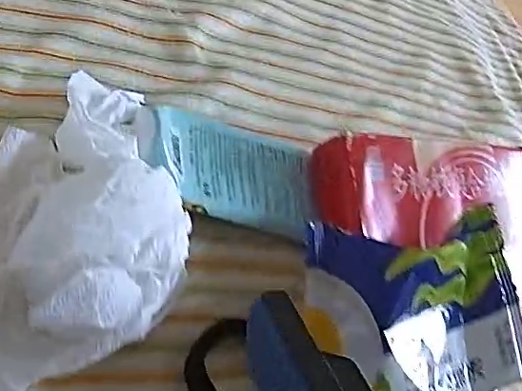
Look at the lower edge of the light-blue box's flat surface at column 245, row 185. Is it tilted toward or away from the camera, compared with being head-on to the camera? toward
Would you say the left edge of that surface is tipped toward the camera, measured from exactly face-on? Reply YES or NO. YES
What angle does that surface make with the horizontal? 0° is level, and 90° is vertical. 4°
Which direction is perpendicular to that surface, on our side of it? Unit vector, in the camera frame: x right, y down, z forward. x=0.60, y=-0.39, z=-0.70
